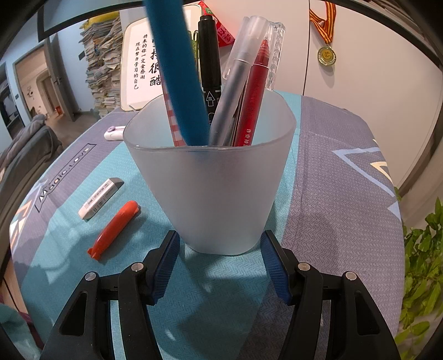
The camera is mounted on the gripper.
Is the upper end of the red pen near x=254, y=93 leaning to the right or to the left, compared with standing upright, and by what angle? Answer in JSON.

{"direction": "right", "degrees": 11}

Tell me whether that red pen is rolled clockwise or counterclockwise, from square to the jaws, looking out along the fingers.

CW

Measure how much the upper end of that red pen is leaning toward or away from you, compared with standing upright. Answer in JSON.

{"direction": "away", "degrees": 23}

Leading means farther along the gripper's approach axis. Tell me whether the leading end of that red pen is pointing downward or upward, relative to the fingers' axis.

Down

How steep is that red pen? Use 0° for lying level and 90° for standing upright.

65 deg

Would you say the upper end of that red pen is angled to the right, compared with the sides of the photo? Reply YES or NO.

YES

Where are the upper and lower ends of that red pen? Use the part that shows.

x=266, y=40 and x=241, y=147

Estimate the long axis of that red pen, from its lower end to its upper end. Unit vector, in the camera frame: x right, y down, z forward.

x=0.20, y=-0.87, z=-0.45

